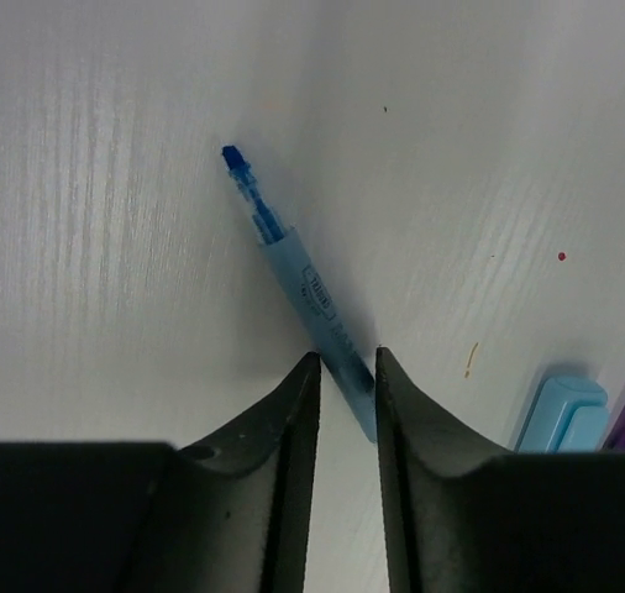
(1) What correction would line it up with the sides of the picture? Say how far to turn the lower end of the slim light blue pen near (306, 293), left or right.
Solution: turn it left by 28 degrees
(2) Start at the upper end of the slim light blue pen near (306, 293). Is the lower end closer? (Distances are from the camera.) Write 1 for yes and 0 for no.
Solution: 0
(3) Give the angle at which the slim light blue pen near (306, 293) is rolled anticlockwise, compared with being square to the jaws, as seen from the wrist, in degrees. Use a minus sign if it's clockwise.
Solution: 27
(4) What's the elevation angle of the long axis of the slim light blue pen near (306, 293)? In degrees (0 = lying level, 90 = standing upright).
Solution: 4 degrees
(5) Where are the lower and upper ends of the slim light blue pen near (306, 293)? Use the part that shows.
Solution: (383, 436) and (227, 146)
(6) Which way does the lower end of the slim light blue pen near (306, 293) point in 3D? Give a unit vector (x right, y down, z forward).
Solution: x=0.44, y=0.83, z=0.34
